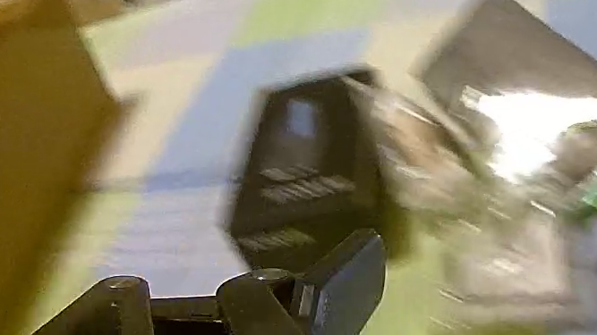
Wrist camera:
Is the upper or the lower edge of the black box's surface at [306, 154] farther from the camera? upper
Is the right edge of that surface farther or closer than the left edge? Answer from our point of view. closer
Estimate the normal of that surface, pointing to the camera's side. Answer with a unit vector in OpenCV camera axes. [-0.37, -0.72, -0.59]
